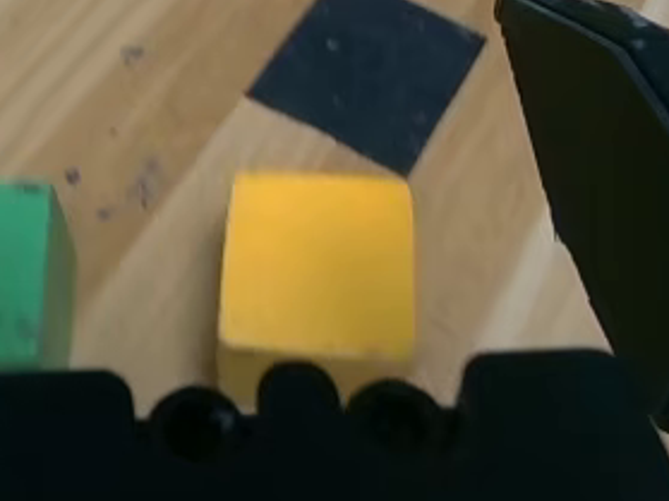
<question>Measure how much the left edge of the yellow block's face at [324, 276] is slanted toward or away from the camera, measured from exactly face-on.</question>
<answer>Toward by 8 degrees.</answer>
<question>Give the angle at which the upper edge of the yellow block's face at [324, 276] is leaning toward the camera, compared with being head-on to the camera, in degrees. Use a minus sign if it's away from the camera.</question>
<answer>-24</answer>
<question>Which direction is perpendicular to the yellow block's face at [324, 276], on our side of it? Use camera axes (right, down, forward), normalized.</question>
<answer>[0.13, -0.43, -0.90]</answer>
